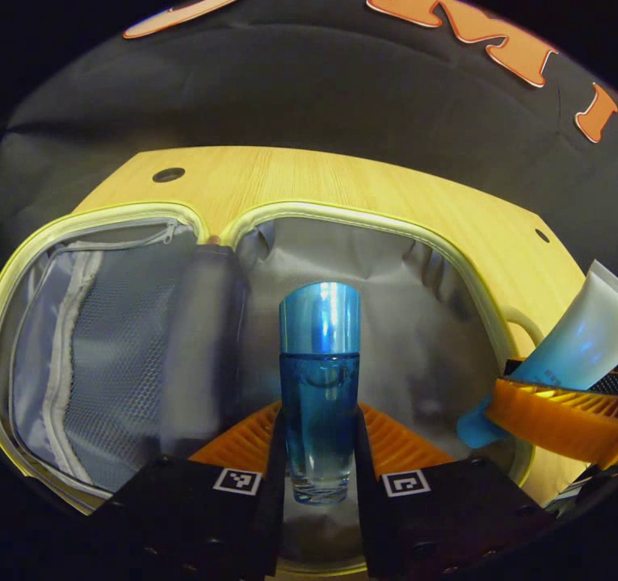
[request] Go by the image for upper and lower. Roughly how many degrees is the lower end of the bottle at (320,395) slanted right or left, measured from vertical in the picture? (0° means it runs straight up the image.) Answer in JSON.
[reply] {"direction": "none", "degrees": 0}
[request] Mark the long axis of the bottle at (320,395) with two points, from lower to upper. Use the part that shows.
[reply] (319,505) and (321,282)
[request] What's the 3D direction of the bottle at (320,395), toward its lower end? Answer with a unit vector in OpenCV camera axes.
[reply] [-0.01, 0.99, -0.12]
